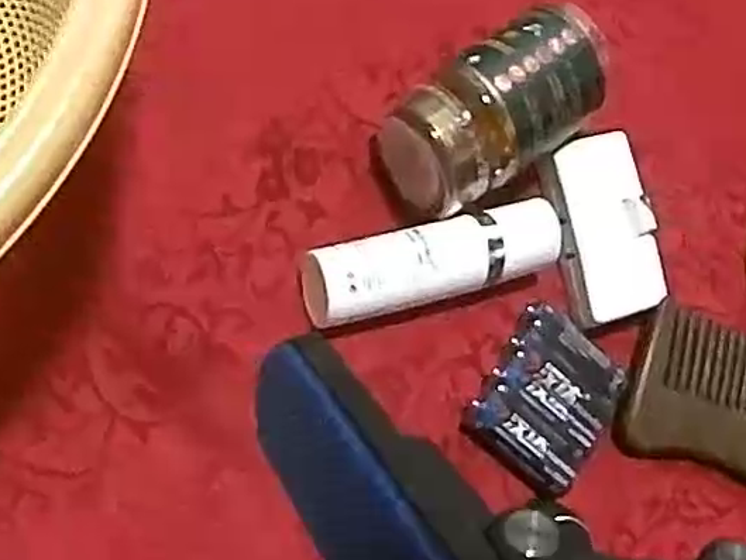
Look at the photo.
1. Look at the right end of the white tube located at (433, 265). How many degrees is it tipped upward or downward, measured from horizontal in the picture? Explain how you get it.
Ends: right (561, 228); left (302, 297)
Result: 15 degrees upward
